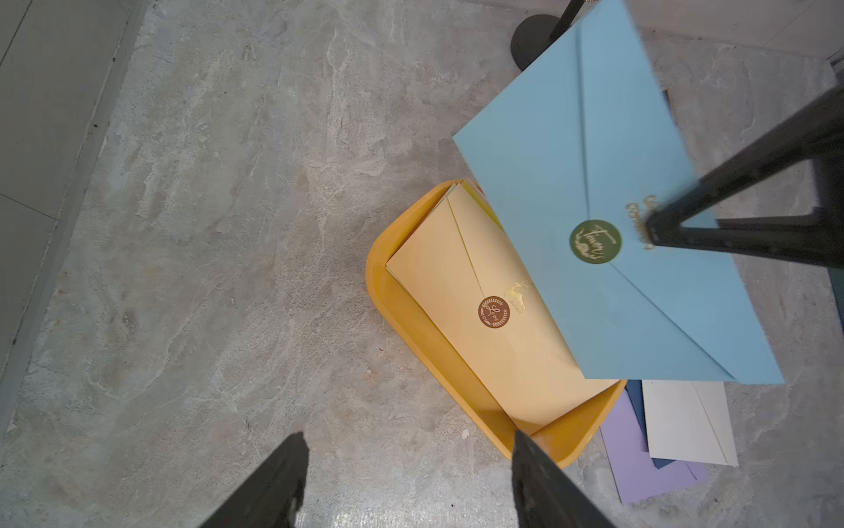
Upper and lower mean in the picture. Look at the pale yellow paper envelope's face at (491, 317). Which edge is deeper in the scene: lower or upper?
The lower edge.
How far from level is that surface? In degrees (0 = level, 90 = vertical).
37°.
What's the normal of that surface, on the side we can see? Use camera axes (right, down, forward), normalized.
x=-0.30, y=0.15, z=-0.94
